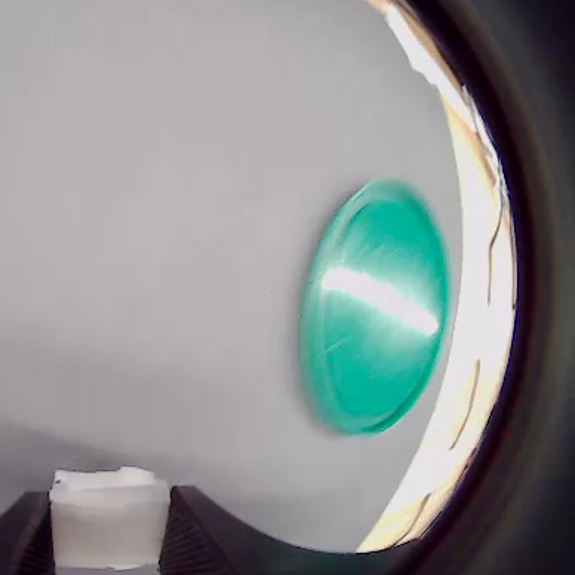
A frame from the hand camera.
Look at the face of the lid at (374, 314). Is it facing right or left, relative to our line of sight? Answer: Right
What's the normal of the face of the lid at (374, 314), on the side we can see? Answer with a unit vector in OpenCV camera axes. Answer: x=0.42, y=0.03, z=-0.91
